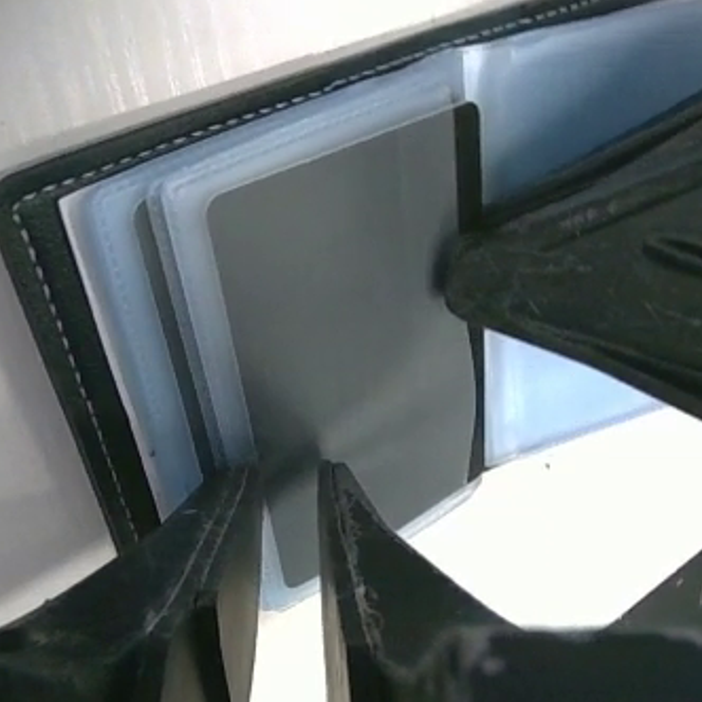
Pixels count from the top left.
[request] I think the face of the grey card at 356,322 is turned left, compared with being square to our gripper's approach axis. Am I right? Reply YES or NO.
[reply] NO
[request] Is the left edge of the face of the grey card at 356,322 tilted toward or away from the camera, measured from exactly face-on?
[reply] Toward
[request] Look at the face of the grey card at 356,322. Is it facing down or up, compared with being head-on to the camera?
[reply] Down
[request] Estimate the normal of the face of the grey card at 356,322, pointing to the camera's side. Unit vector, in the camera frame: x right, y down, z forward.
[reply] (0.56, 0.40, -0.72)
